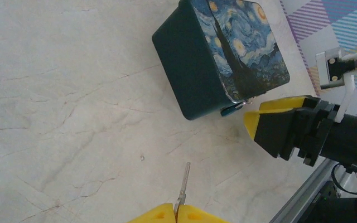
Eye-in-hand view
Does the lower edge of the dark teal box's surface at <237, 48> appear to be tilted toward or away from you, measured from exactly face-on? toward
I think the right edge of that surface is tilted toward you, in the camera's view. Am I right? no
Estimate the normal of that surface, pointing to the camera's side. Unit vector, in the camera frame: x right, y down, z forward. x=0.60, y=-0.33, z=-0.73
